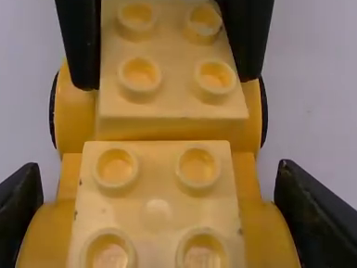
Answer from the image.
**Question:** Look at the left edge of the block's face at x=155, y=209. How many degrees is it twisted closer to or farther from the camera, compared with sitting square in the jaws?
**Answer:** 1° farther.

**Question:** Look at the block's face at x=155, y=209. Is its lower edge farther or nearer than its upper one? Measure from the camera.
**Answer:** Nearer.

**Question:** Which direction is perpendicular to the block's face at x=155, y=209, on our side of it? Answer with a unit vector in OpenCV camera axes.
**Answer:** (0.02, -0.46, -0.89)

